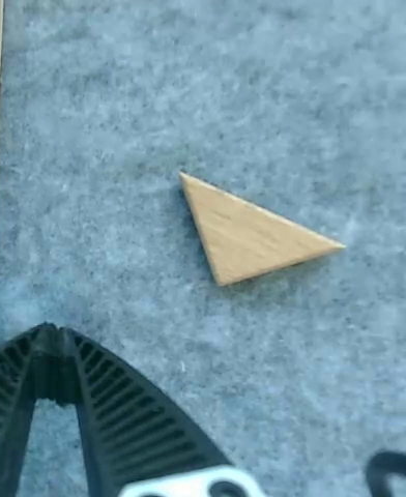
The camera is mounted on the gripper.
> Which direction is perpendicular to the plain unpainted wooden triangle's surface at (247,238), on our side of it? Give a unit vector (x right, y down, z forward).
[0.01, -0.14, -0.99]
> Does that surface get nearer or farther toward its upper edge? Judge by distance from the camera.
Farther
